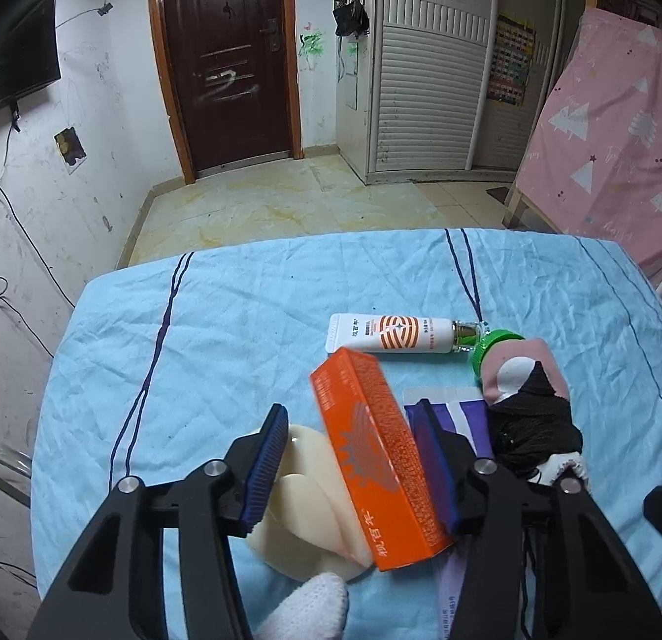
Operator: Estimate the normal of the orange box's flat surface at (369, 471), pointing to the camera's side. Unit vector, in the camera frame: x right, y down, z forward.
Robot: (-0.67, -0.35, -0.66)
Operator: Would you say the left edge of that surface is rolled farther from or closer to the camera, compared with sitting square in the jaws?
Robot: Farther from the camera
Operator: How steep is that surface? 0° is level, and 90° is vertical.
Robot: 41°
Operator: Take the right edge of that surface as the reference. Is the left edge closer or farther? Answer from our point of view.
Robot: Farther
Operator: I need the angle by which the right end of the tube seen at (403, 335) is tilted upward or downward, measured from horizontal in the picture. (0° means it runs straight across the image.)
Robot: Downward by 2°
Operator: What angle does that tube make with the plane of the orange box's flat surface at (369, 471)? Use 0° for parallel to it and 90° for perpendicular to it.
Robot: 30°
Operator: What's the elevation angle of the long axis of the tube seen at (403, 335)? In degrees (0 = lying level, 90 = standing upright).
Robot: 9°
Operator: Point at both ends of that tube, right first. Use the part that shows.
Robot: (480, 338) and (325, 332)
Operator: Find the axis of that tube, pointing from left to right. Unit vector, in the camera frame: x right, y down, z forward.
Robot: (0.97, 0.03, -0.25)
